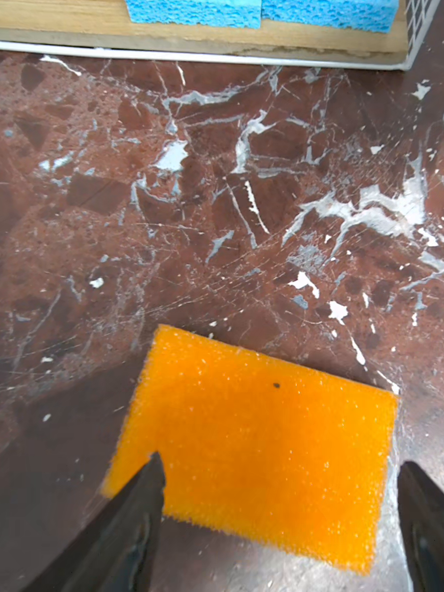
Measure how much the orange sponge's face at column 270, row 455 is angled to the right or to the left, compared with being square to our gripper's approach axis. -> 3 degrees right
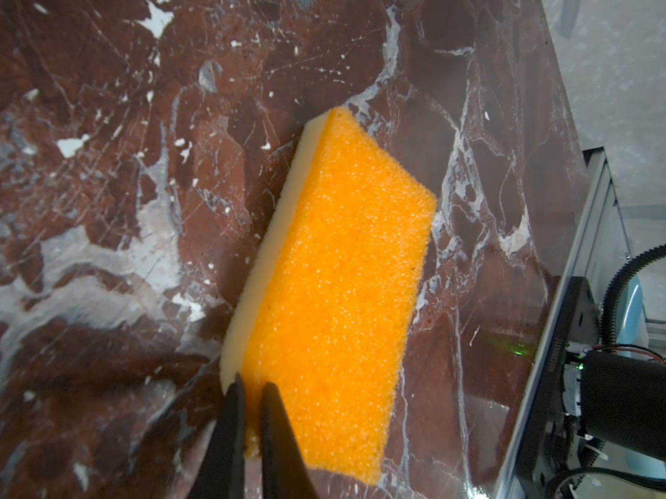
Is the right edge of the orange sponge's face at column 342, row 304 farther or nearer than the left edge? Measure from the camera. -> farther
